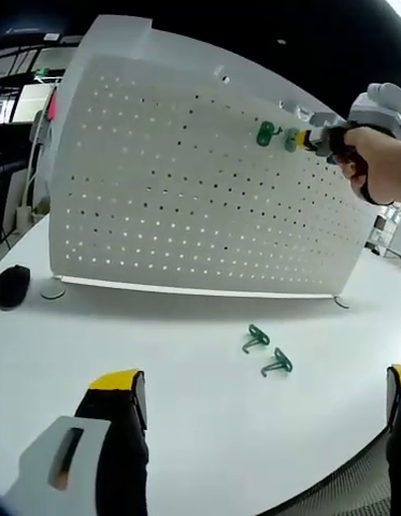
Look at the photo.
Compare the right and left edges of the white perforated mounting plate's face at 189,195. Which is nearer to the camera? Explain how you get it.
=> Normal (right, down, forward): x=0.22, y=0.44, z=-0.87
Result: Left
